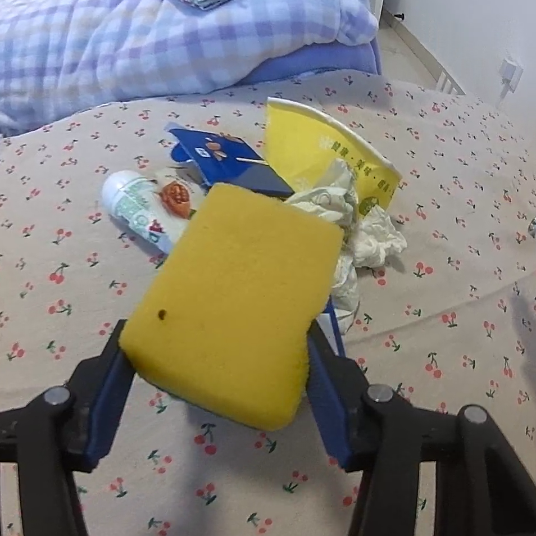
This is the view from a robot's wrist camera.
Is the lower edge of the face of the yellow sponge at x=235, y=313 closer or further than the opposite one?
closer
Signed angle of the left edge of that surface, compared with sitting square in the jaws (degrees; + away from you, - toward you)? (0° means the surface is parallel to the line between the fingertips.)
-3
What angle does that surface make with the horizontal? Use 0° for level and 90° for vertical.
4 deg
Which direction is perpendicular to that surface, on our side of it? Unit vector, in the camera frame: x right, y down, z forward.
(0.18, -0.52, -0.84)
